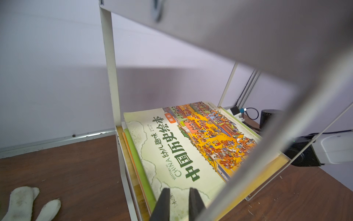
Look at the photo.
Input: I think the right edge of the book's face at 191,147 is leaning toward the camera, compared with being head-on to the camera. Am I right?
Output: No
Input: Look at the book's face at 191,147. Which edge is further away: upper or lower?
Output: The upper edge
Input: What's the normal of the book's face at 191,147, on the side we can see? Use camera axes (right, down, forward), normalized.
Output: x=0.17, y=-0.81, z=-0.56
